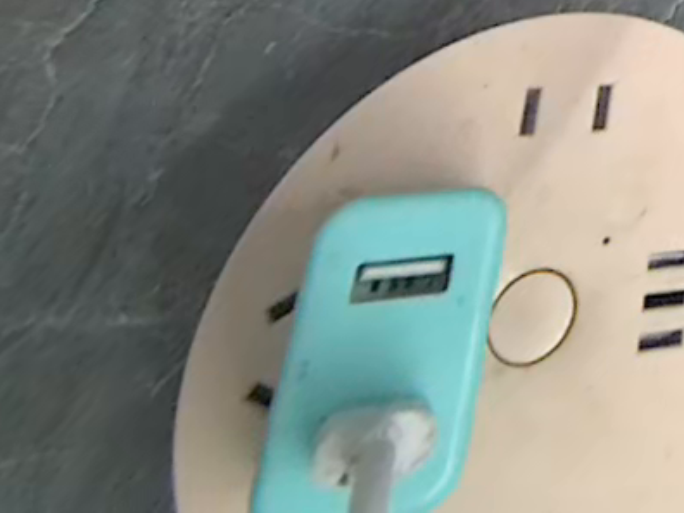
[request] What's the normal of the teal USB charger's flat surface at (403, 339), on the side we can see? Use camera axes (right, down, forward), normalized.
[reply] x=-0.03, y=-0.02, z=-1.00
